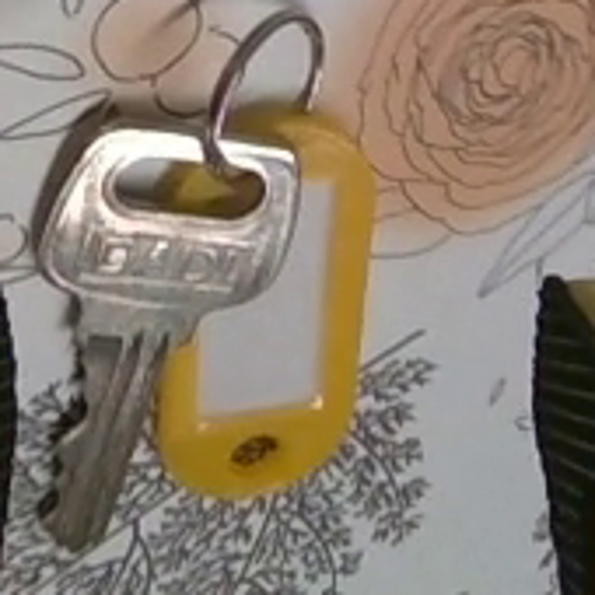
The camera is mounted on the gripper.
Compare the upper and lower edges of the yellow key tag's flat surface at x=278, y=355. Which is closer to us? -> the upper edge
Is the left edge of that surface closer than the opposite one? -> yes
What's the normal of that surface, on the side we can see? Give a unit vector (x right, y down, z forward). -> [0.34, 0.64, -0.69]
